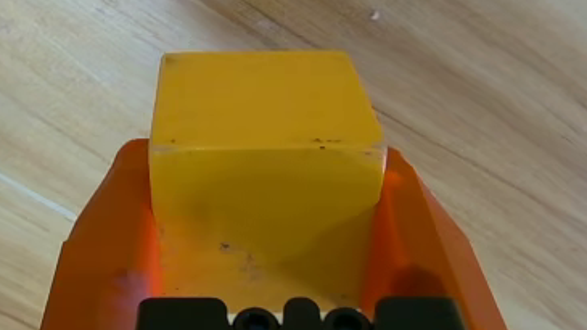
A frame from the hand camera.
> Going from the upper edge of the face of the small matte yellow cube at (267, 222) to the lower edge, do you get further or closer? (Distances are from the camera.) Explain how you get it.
Normal (right, down, forward): [0.10, 0.55, -0.83]
Result: Further.
